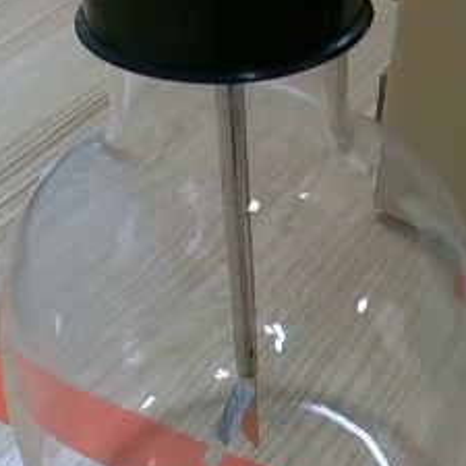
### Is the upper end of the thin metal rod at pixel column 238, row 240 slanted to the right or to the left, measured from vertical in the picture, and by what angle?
4 degrees left

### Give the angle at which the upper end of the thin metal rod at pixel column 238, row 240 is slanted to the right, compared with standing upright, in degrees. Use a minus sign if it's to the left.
-1

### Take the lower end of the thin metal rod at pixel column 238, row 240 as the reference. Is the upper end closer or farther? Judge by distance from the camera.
closer

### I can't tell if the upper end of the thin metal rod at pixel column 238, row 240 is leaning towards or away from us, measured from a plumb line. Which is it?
away

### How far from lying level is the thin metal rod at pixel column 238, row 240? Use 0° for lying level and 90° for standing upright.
73 degrees

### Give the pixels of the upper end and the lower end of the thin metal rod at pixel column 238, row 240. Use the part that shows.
column 228, row 85 and column 247, row 380

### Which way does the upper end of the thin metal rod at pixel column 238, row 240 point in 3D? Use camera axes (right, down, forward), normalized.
x=-0.06, y=-0.95, z=-0.29

